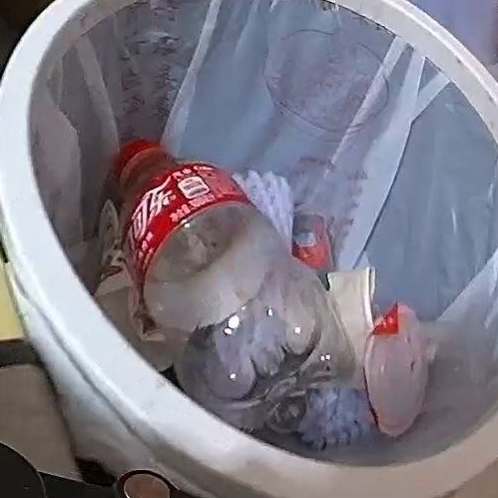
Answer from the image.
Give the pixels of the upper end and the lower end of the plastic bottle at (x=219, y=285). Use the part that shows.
(x=134, y=138) and (x=287, y=438)
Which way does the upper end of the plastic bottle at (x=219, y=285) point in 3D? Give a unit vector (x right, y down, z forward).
(-0.49, -0.73, 0.48)
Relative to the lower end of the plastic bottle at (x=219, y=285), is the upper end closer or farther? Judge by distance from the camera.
Farther
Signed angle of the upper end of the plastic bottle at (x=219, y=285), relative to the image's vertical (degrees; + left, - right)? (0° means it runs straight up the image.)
27
